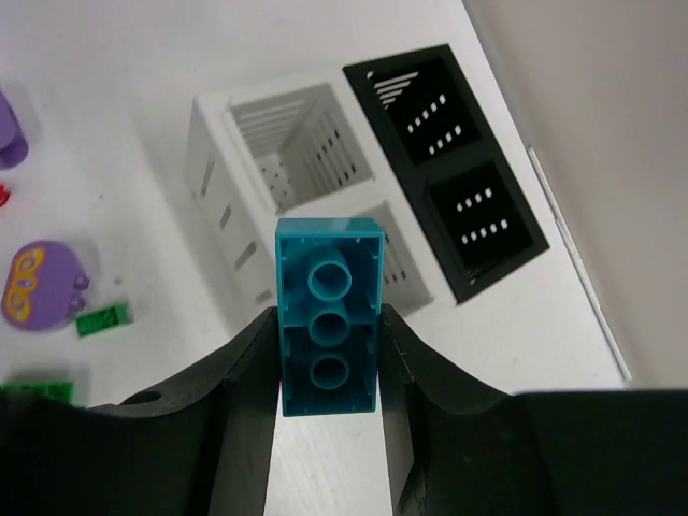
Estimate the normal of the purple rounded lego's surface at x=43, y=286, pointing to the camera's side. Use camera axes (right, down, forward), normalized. (0.39, -0.22, -0.90)
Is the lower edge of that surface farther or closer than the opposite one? closer
